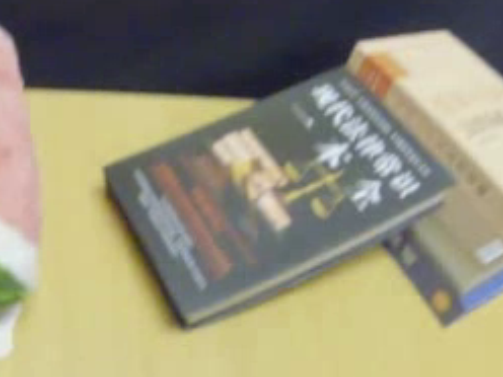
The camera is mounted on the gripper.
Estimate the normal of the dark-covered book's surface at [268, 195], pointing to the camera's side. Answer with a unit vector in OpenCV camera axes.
(0.03, -0.56, -0.83)
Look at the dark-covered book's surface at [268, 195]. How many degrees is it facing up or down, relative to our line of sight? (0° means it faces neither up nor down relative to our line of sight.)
Up by 33°
